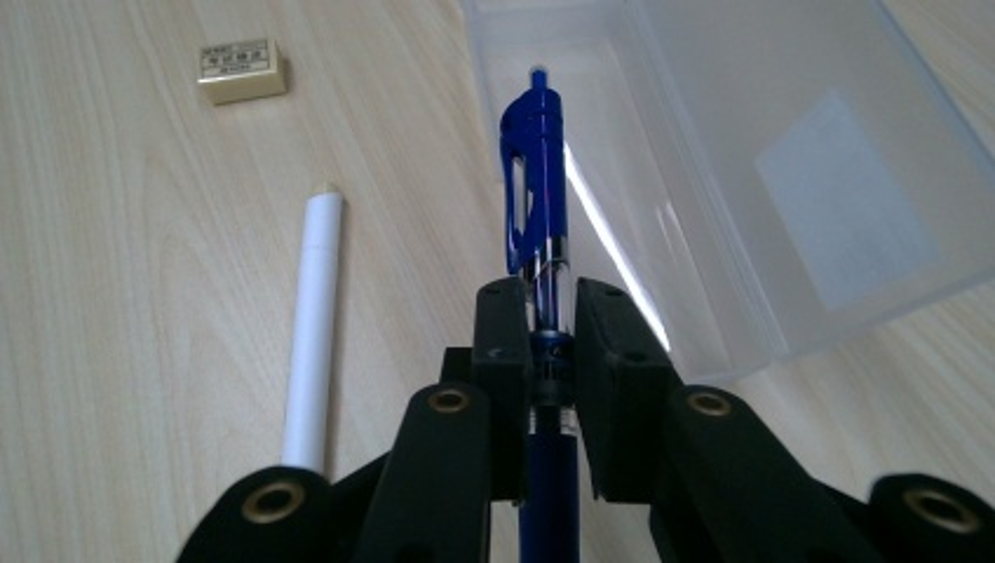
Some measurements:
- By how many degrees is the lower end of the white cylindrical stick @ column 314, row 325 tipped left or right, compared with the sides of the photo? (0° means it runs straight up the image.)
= Left by 4 degrees.
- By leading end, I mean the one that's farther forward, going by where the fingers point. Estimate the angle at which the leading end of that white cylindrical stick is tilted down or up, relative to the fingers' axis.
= Up by 49 degrees.
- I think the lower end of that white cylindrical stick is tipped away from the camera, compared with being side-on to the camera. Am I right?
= Nope.
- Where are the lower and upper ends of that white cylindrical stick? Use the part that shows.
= column 304, row 473 and column 323, row 185
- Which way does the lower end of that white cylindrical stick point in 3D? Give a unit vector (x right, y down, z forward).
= (0.07, 0.92, -0.39)
